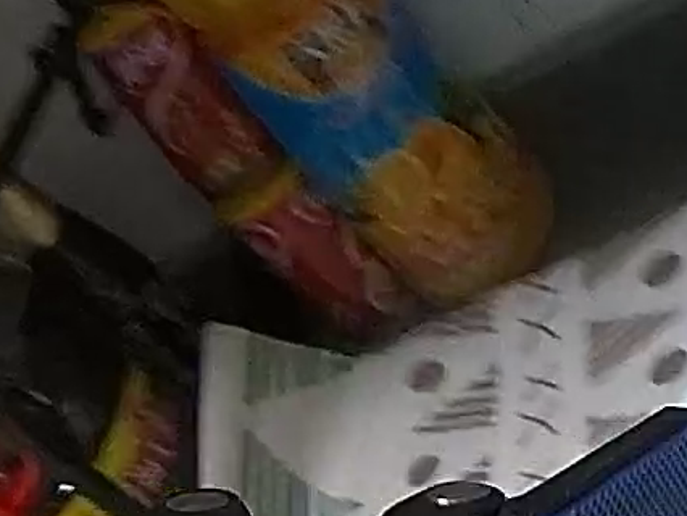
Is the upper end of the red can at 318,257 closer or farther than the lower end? closer
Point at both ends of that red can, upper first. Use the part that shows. 241,177 and 397,335
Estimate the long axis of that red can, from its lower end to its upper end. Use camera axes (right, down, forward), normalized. [-0.67, -0.62, -0.42]
